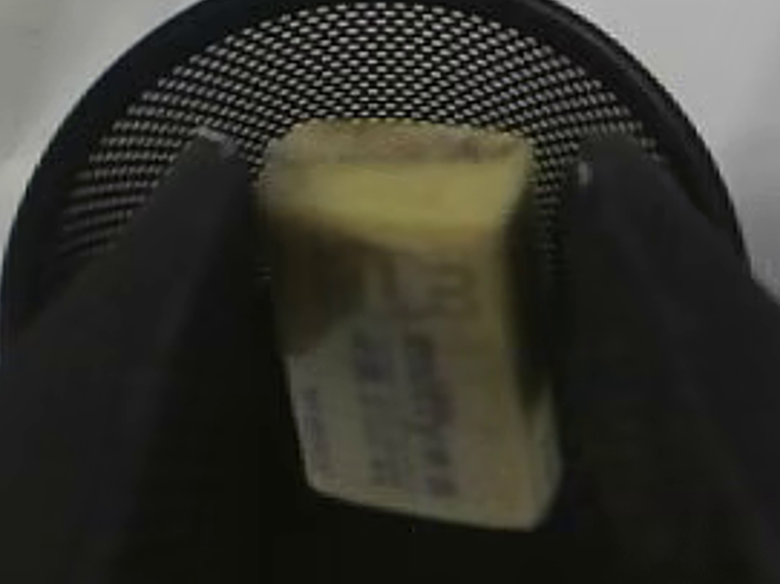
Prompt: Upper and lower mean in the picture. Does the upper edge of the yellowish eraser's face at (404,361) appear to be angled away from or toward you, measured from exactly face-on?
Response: toward

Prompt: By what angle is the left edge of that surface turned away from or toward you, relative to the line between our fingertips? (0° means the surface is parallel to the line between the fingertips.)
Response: away by 13°

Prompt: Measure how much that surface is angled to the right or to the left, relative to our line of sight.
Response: left by 15°

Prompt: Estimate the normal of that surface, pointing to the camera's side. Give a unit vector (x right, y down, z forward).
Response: (-0.22, 0.53, -0.82)

